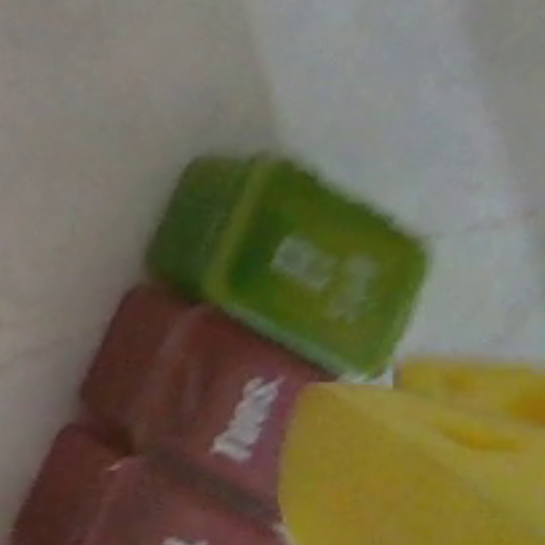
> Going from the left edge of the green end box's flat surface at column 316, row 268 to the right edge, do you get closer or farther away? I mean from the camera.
farther away
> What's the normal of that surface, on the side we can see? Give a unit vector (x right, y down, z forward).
(0.58, 0.14, -0.80)
